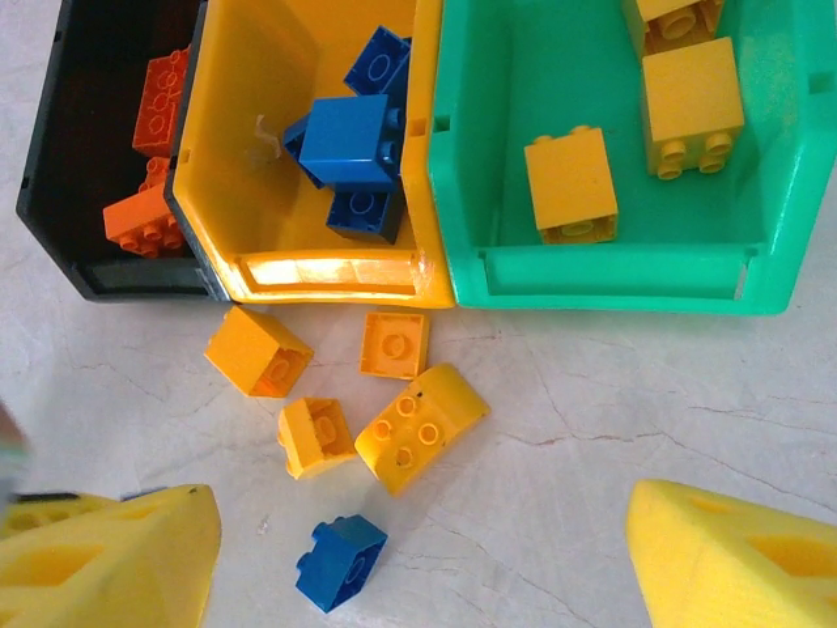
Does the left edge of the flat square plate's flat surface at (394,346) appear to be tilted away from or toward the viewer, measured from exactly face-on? Away
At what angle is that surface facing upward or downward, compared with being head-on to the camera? 9° up
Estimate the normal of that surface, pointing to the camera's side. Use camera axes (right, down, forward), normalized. (-0.37, -0.19, -0.91)
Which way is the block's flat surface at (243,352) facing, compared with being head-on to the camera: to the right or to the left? Left
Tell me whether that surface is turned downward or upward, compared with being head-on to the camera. Up
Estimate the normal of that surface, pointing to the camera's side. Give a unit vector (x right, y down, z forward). (-0.37, -0.19, -0.91)
